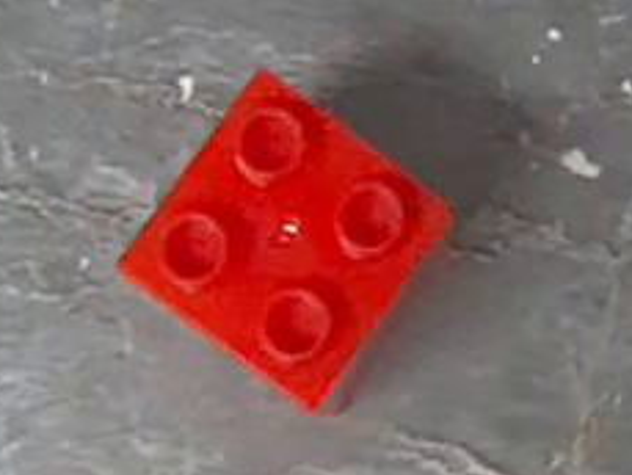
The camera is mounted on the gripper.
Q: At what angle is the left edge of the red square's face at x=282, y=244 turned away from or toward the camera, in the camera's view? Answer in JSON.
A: {"direction": "away", "degrees": 7}
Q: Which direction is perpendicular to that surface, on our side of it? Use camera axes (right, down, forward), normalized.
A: [-0.11, -0.08, -0.99]
